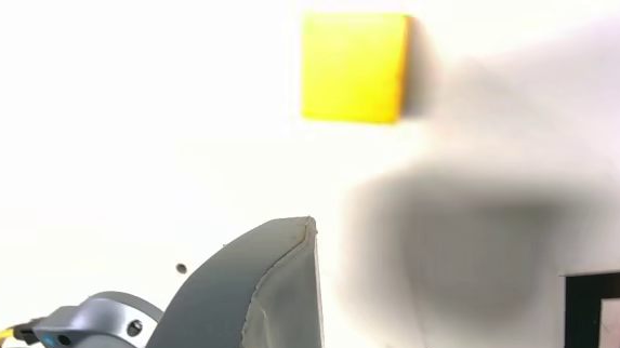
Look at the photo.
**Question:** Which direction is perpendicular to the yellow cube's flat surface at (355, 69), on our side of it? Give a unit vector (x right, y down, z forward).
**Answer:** [-0.27, 0.28, -0.92]

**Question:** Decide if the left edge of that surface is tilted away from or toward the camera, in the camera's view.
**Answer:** Away

